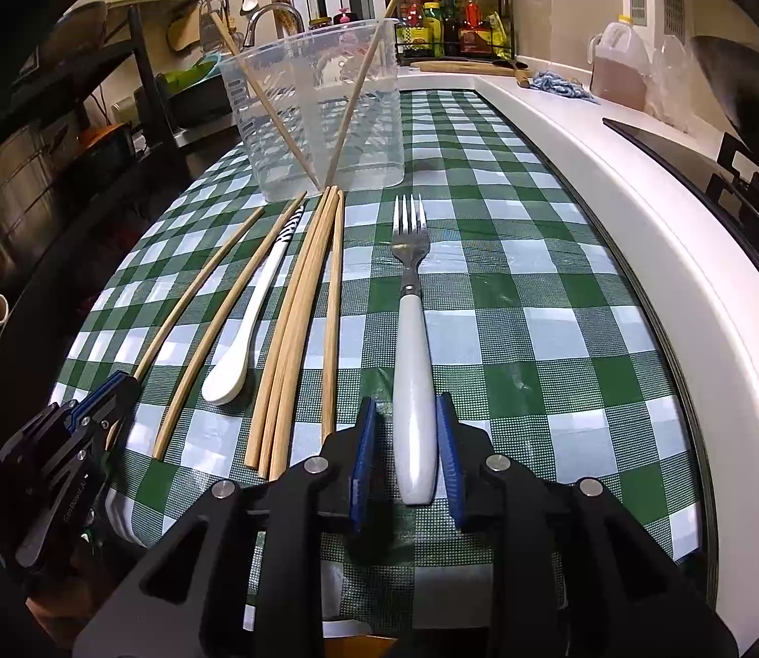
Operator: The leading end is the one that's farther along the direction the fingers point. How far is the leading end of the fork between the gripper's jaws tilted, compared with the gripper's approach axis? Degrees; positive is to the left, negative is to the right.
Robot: 0
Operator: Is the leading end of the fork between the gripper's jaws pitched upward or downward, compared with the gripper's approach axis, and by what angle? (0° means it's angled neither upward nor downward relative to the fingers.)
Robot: up by 35°
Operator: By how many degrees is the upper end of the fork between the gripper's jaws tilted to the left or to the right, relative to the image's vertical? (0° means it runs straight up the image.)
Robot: left by 1°
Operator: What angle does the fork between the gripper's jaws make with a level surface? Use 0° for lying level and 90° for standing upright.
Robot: 3°
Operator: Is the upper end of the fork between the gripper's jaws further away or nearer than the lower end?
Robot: further away
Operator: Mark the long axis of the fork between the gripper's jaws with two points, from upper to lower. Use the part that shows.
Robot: (409,195) and (414,504)
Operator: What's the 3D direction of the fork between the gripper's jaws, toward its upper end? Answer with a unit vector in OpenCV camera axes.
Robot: (0.06, -0.76, 0.64)
